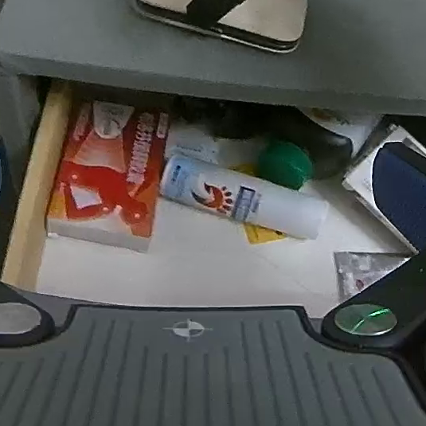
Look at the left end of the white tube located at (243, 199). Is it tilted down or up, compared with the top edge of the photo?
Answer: Up
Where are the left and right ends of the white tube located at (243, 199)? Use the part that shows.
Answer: (164, 172) and (322, 225)
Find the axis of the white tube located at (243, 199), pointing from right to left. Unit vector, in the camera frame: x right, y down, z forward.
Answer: [-0.94, -0.33, 0.01]
